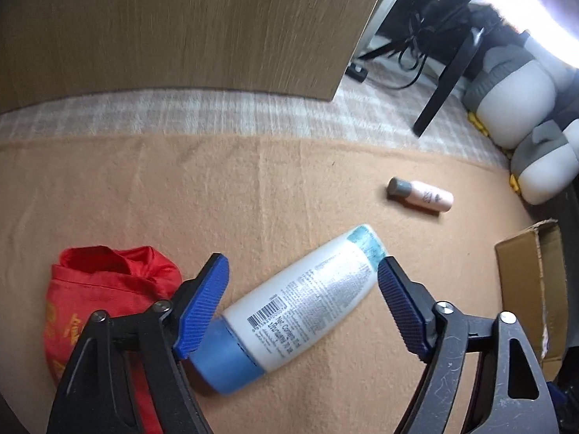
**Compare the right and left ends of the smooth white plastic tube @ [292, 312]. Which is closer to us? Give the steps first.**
Ends: left [198, 375]; right [380, 236]
Axis, right to left (right, down, forward): [-0.77, 0.47, -0.44]
Result: Left

